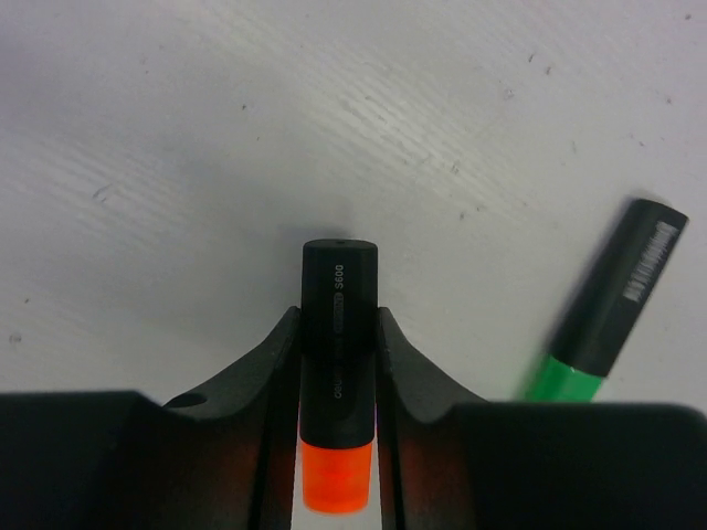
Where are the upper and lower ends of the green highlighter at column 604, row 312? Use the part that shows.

column 661, row 204 and column 549, row 413

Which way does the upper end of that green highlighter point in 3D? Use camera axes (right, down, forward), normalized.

(0.38, -0.91, -0.18)

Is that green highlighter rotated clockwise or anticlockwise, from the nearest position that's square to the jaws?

Clockwise

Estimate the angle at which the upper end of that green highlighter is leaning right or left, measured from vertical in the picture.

28° right

